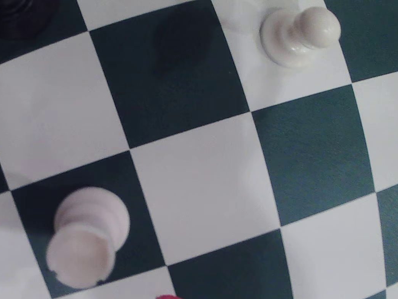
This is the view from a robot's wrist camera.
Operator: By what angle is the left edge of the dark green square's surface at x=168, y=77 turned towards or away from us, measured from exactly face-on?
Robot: 4 degrees towards
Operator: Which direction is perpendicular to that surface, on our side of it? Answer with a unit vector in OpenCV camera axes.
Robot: (0.14, 0.10, -0.99)
